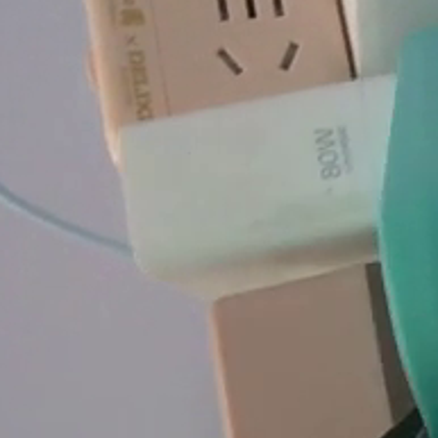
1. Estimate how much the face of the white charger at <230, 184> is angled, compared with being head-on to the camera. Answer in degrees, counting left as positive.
15
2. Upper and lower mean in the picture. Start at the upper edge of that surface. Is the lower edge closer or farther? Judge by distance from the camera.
Closer
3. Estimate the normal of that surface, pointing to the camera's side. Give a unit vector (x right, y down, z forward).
[-0.24, -0.37, -0.90]
